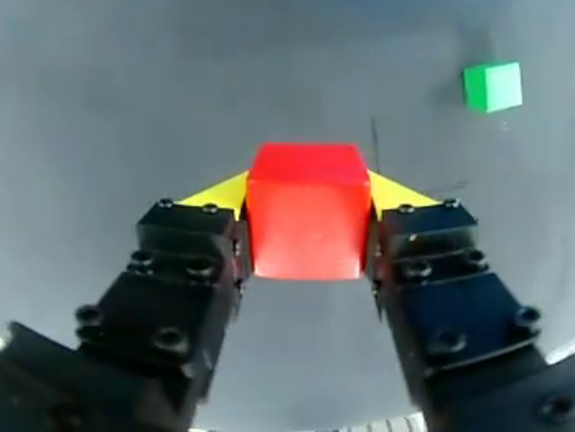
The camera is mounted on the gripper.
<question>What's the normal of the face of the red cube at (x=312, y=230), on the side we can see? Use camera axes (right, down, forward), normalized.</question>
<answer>[-0.08, 0.49, -0.87]</answer>
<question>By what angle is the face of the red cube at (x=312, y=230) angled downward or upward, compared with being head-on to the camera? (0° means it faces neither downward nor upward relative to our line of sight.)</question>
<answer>downward by 32 deg</answer>
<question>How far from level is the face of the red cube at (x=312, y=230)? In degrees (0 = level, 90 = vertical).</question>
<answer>7 deg</answer>
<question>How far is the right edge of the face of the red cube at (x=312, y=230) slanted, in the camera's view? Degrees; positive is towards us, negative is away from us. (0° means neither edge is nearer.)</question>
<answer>1</answer>
